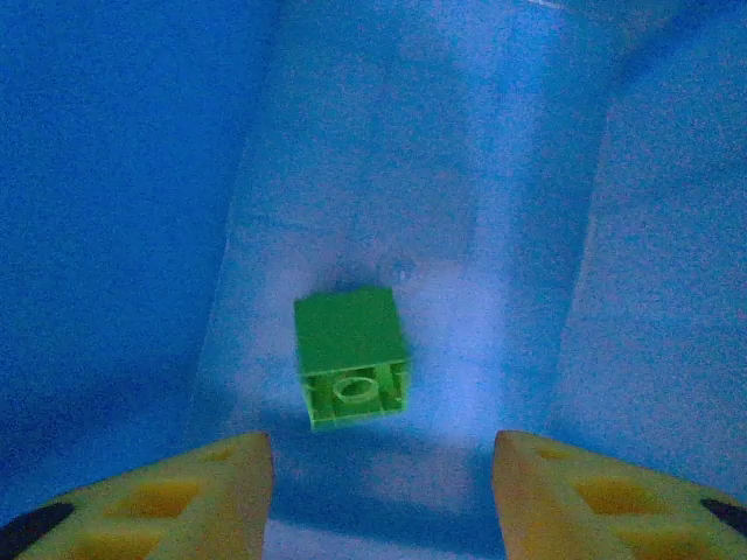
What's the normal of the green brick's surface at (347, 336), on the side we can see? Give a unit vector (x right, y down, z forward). (-0.02, -0.76, -0.65)
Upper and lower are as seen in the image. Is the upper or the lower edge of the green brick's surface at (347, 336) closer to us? Lower.
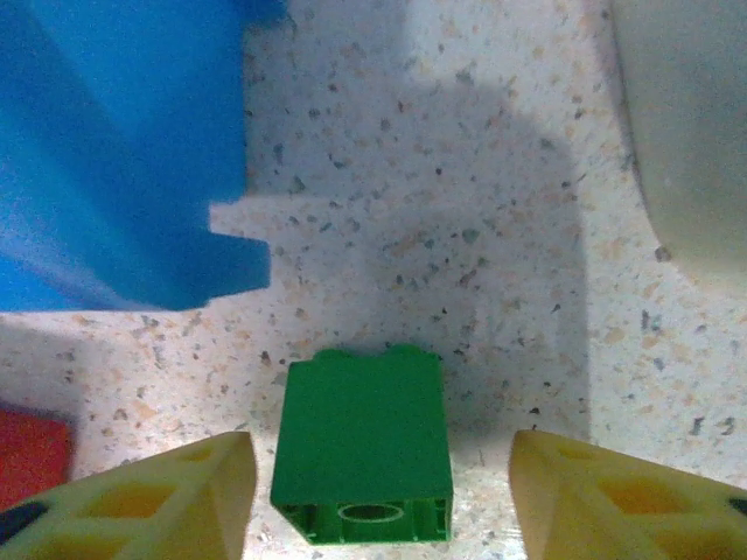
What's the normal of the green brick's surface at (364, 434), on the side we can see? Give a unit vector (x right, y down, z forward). (-0.11, -0.71, -0.70)
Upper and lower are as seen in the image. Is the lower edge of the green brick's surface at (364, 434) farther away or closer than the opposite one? Closer.
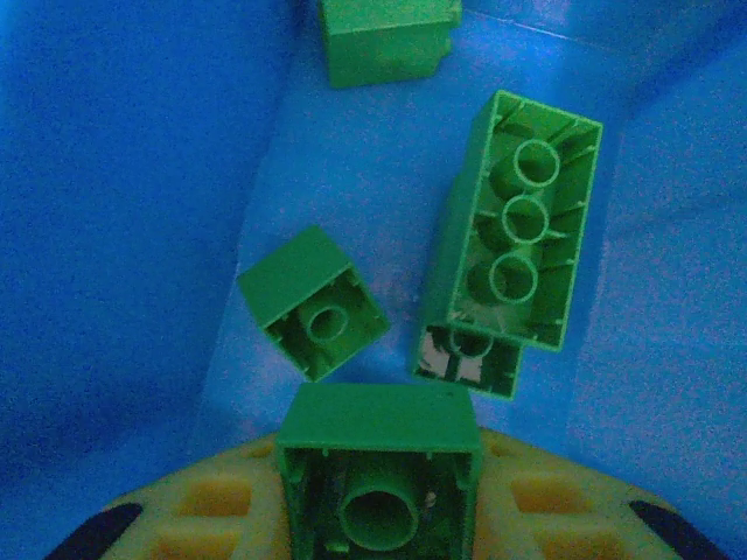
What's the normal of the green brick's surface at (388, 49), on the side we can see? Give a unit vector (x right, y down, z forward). (0.17, 0.98, -0.11)
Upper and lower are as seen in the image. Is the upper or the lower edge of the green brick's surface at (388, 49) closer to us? Upper.
